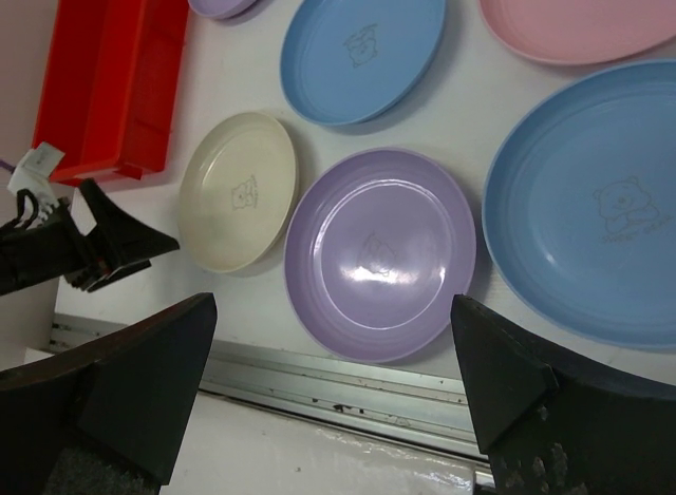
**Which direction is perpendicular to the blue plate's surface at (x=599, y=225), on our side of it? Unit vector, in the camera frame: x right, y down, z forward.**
[-0.56, -0.15, -0.82]

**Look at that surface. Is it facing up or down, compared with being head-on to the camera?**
up

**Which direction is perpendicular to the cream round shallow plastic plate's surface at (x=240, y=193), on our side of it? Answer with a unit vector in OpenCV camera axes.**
[-0.54, -0.15, -0.83]

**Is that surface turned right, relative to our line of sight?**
no

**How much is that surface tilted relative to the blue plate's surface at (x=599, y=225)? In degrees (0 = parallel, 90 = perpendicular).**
1 degree

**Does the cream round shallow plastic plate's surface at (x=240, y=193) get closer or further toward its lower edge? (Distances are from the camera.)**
closer

